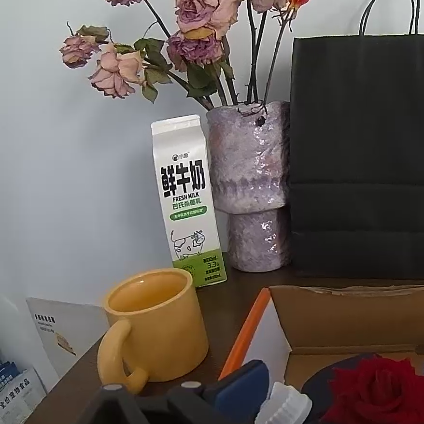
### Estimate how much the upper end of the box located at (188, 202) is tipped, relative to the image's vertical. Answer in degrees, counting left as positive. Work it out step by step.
Ends: upper (179, 116); lower (204, 286)
Result: 8

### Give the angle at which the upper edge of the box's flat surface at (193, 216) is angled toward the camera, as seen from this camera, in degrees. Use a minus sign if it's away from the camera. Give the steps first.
Normal (right, down, forward): (0.16, 0.17, -0.97)
Result: 10

